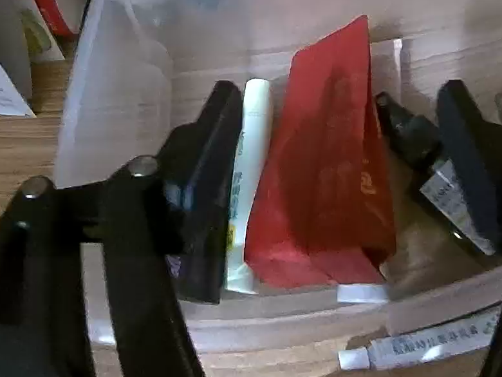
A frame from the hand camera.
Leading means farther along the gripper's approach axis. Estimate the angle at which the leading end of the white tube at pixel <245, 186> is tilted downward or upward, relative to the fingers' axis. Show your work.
Ends: upper <265, 79>; lower <229, 292>
Axis, lower to upper (right, down, forward): x=0.17, y=-0.94, z=0.28
Fingers: x=0.18, y=-0.70, z=0.69
Result: 28 deg up
